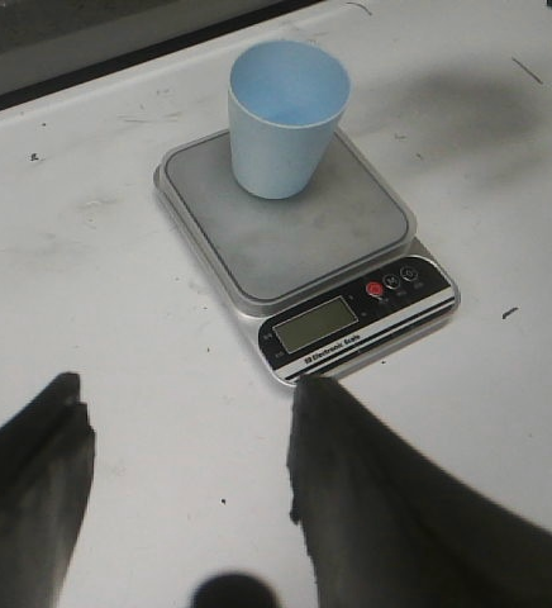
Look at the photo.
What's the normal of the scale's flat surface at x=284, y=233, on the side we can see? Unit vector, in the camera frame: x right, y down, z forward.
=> [0.16, -0.46, -0.87]
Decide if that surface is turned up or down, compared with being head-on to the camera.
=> Up
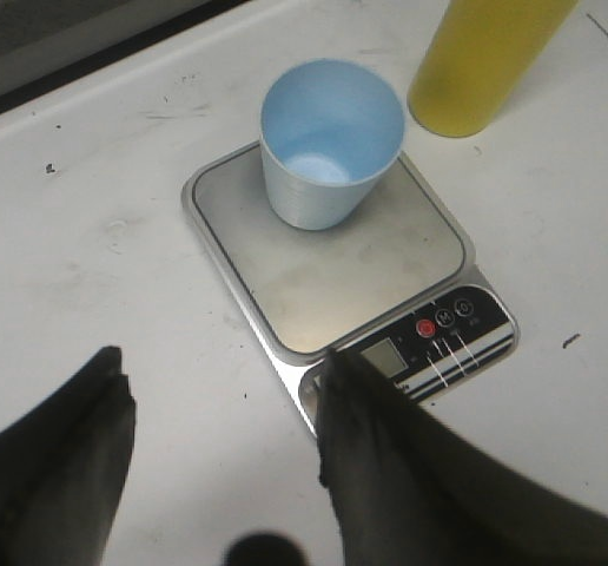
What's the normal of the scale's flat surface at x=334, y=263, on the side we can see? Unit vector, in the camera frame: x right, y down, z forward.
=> [0.13, -0.30, -0.95]
